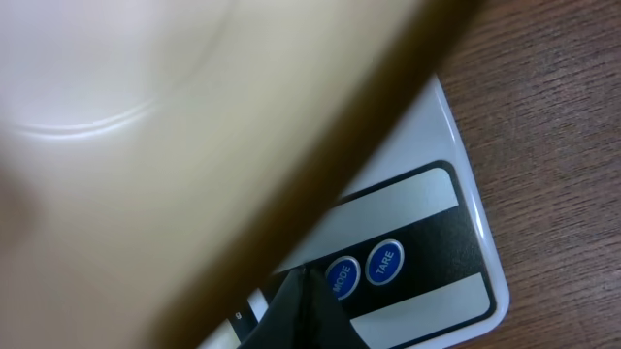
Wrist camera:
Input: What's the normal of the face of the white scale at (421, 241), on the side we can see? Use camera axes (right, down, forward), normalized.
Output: (-0.01, 0.16, -0.99)
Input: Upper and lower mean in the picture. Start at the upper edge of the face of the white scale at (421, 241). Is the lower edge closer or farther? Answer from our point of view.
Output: farther
